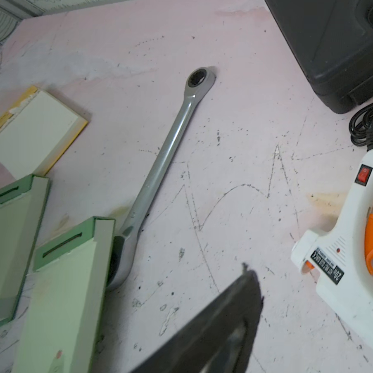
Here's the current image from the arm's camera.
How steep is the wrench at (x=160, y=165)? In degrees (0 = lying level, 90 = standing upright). 0°
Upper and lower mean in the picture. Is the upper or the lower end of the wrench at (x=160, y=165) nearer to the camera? lower
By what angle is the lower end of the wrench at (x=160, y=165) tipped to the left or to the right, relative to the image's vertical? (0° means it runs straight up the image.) left by 25°
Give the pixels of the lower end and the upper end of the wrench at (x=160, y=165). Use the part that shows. (x=102, y=290) and (x=206, y=67)
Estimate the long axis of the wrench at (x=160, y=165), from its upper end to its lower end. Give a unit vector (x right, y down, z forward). x=-0.30, y=0.95, z=-0.11
